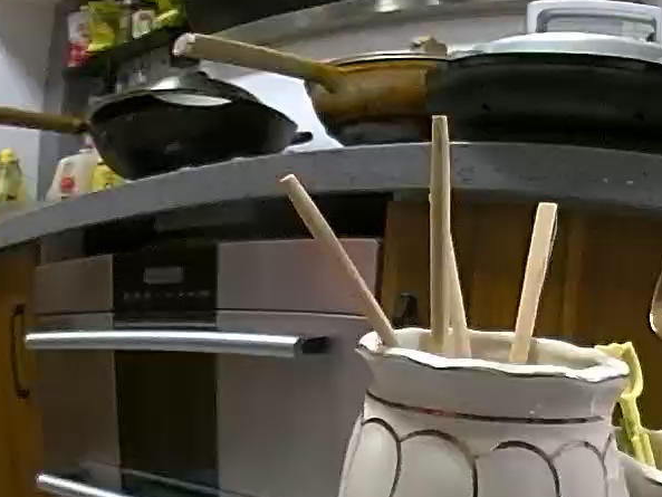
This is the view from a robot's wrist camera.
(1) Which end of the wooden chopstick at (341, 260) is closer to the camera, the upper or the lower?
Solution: Upper.
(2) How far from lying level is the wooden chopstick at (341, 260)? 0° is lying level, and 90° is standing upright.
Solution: 52°.
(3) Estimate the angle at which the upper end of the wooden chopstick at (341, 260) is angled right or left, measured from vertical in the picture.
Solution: 33° left.
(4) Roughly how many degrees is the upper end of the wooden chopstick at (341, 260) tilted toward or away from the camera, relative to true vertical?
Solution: 20° toward.
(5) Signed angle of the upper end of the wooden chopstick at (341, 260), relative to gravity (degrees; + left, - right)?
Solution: 35
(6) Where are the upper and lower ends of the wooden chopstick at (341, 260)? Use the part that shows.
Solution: (284, 175) and (396, 347)
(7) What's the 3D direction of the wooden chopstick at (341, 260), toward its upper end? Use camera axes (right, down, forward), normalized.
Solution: [-0.51, -0.82, -0.26]
